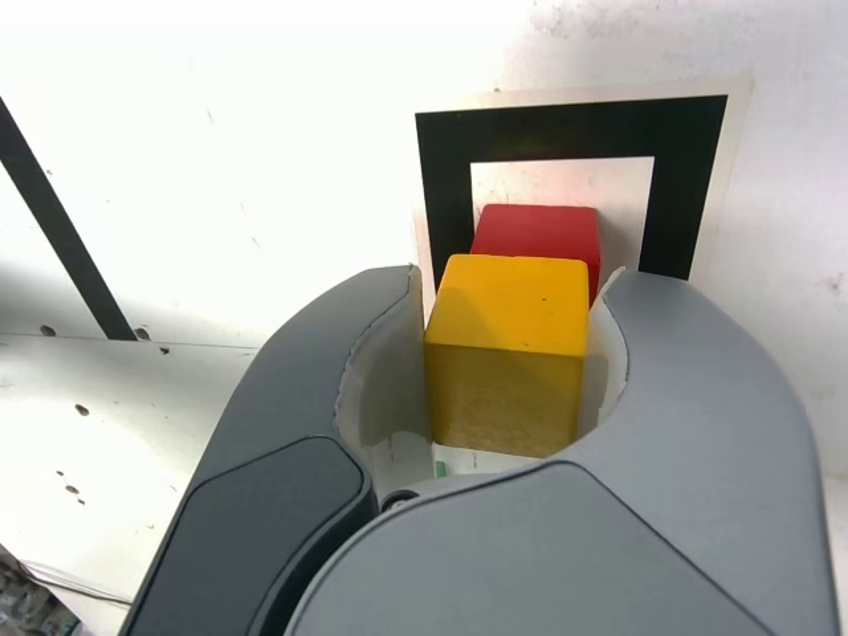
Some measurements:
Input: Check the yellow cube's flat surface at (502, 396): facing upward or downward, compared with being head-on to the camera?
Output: down
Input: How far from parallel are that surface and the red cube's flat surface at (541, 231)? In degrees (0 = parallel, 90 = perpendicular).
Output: 83 degrees
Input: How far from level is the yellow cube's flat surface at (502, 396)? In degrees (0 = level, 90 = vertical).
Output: 9 degrees
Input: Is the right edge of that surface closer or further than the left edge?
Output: closer
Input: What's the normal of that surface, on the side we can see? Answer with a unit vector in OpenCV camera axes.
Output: [-0.24, 0.46, -0.86]
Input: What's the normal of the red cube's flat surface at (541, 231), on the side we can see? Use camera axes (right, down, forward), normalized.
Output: [-0.06, -0.82, -0.56]
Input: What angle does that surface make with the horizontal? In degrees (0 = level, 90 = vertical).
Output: 88 degrees
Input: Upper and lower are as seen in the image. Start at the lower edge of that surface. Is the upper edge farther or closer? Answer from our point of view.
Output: farther
